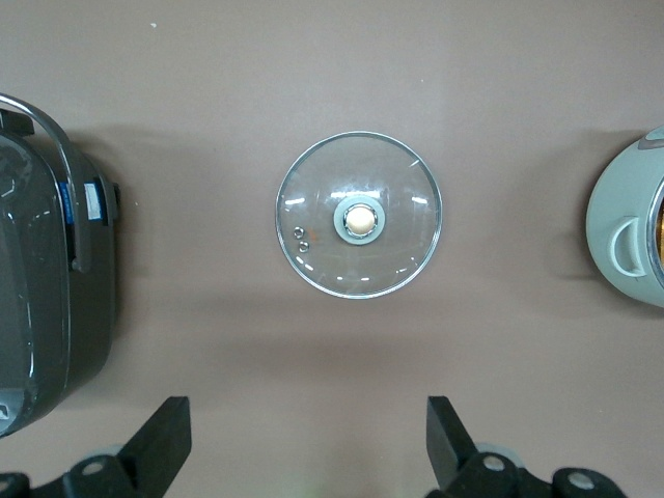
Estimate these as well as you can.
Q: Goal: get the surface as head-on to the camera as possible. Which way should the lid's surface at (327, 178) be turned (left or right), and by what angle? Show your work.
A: Normal (right, down, forward): (0.00, 0.12, -0.99)
Result: 0 degrees
